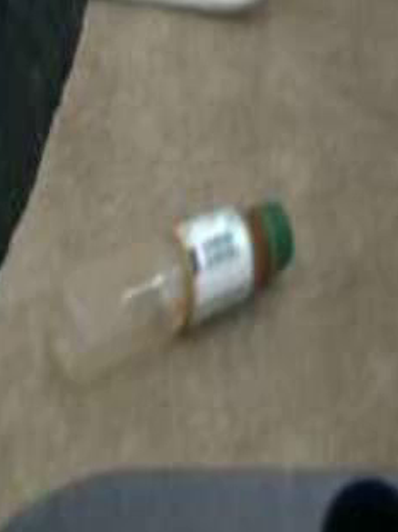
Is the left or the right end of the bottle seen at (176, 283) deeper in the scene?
The right end.

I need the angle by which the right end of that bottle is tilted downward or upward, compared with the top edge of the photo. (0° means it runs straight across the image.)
Upward by 25 degrees.

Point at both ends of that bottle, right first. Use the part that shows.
(291, 228) and (51, 342)

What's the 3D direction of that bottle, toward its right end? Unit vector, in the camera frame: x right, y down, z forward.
[0.89, -0.29, 0.37]

